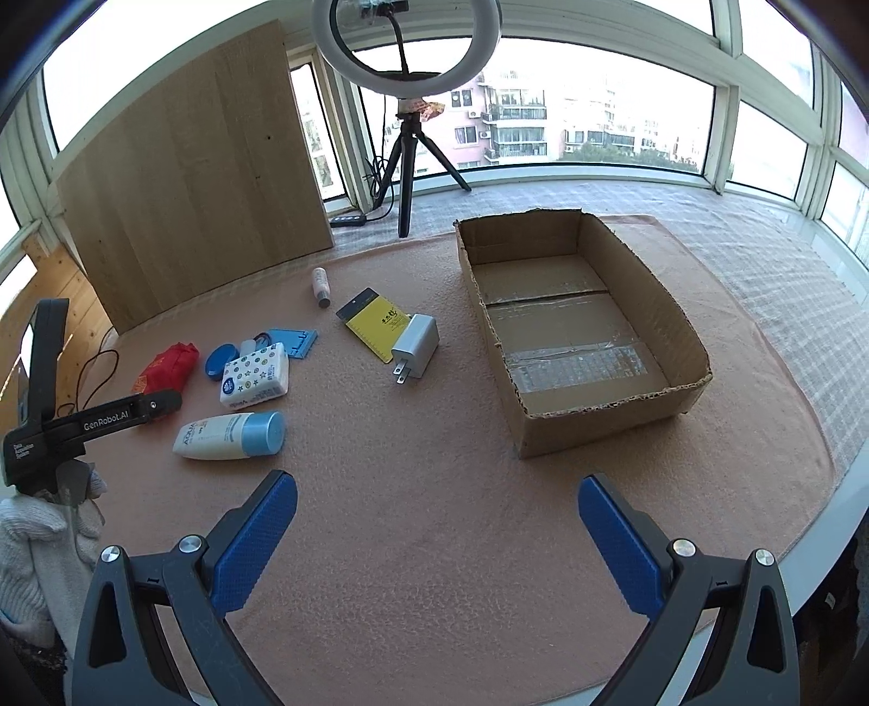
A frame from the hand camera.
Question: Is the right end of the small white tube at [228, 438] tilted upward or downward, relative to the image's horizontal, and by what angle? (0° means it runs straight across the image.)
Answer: upward by 8 degrees

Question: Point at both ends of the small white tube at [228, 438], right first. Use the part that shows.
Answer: [285, 430] and [172, 445]

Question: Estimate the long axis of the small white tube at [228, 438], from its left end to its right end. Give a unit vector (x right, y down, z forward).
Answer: (0.98, -0.18, -0.06)

